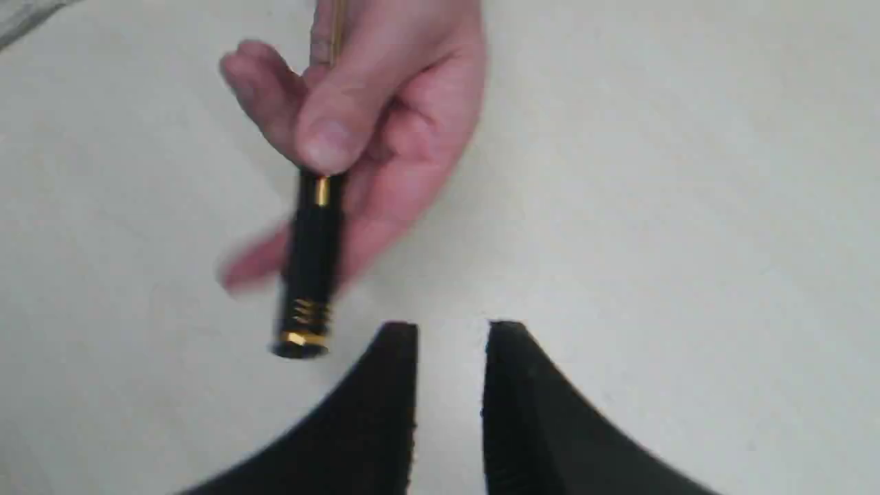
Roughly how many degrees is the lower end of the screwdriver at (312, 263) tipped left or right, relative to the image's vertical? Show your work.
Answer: Ends: lower (299, 359); upper (325, 170)
Result: Left by 8 degrees.
